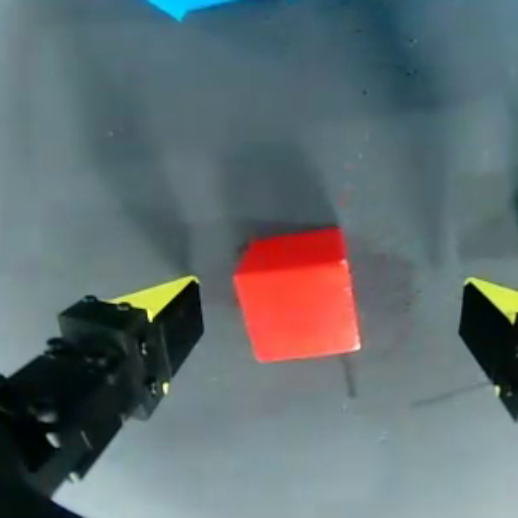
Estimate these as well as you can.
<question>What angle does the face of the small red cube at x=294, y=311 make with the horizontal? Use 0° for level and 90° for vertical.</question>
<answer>0 degrees.</answer>
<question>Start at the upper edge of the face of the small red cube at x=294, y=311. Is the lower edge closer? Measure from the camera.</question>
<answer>No.</answer>
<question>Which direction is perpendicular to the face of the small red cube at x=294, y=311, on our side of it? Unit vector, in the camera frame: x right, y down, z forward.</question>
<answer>[-0.16, 0.36, -0.92]</answer>
